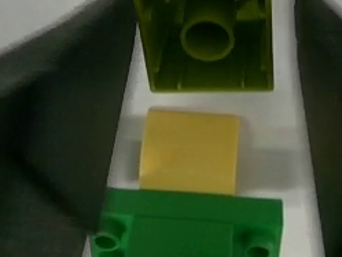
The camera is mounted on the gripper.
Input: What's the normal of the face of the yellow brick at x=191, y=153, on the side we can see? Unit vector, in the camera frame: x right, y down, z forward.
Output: x=-0.13, y=0.08, z=-0.99
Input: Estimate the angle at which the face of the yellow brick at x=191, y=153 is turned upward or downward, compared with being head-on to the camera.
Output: downward by 7 deg
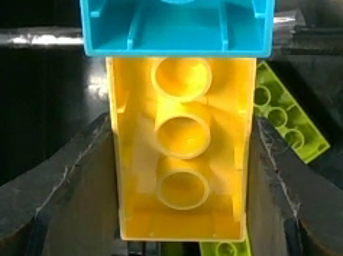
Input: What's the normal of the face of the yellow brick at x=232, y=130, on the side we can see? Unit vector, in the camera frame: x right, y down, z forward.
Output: x=-0.01, y=0.47, z=-0.88
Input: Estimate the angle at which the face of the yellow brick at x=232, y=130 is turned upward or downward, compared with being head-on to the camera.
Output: downward by 28 deg
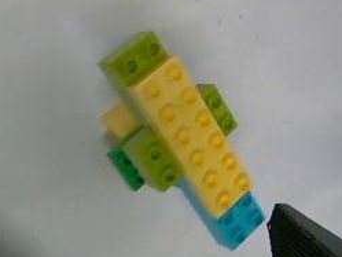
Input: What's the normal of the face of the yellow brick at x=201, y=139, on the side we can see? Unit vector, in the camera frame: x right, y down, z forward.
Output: x=0.45, y=0.12, z=-0.89
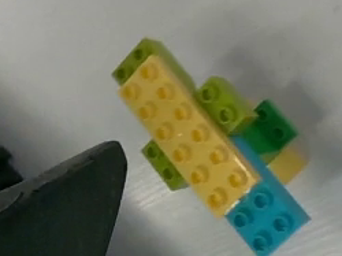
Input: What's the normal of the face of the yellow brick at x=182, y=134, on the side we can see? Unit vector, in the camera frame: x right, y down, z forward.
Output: x=-0.51, y=-0.02, z=-0.86
